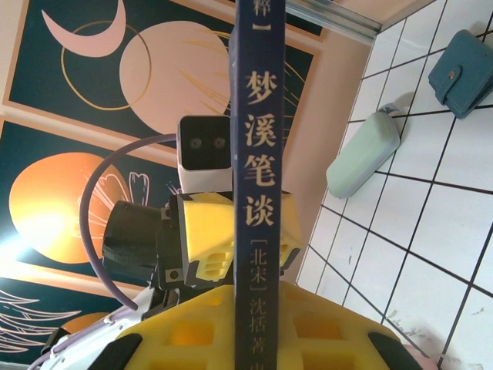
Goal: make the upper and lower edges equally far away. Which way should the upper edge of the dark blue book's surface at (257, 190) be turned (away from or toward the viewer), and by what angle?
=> turn it away from the viewer by 7 deg
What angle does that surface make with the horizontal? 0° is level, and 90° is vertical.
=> 83 deg
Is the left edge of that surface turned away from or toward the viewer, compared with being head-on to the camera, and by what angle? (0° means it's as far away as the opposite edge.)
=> toward the viewer by 4 deg
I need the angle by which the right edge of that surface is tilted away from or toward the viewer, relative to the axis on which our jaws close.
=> away from the viewer by 3 deg
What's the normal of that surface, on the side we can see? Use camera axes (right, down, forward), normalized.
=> (0.04, 0.11, -0.99)
